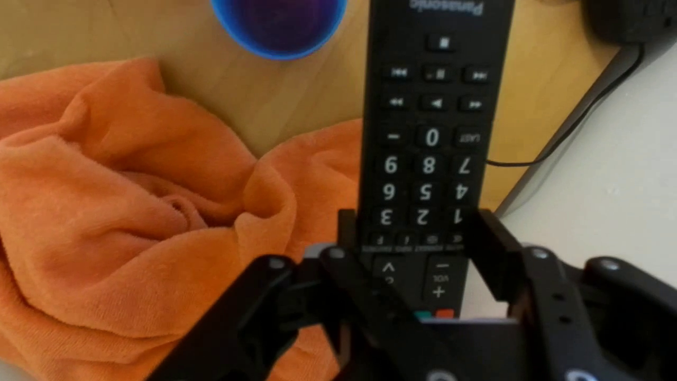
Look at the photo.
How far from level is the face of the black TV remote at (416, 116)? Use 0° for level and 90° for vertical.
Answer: 0 degrees.
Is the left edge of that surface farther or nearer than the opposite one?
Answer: Nearer.
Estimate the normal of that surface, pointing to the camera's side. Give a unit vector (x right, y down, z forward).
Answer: [0.10, 0.28, -0.95]
